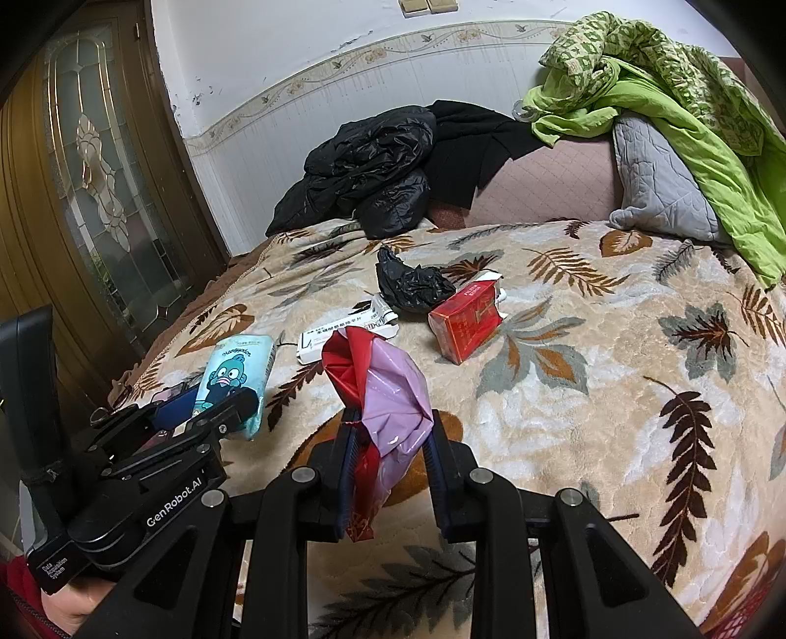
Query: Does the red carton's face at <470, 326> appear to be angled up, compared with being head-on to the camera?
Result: No.
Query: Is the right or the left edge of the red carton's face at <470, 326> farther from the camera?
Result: The right edge.
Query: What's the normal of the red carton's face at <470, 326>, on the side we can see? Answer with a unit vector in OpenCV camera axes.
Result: (0.56, 0.16, -0.82)
